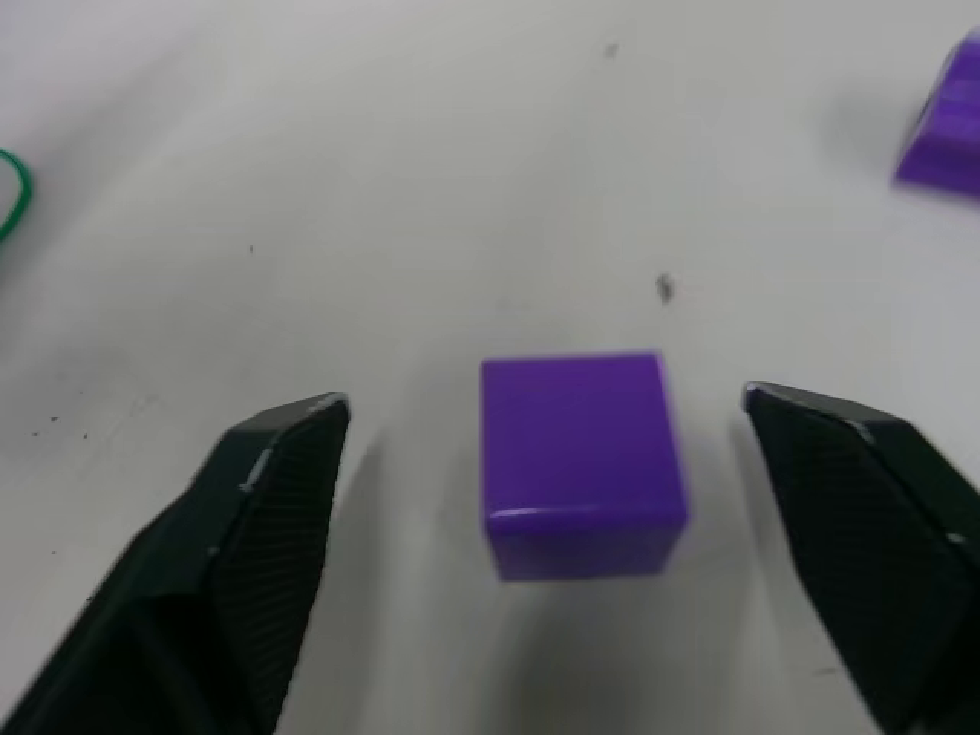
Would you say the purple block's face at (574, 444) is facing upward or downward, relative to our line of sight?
Up.

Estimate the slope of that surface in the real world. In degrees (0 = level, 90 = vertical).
1°.

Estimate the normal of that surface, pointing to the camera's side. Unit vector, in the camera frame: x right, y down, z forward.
[-0.10, -0.55, -0.83]

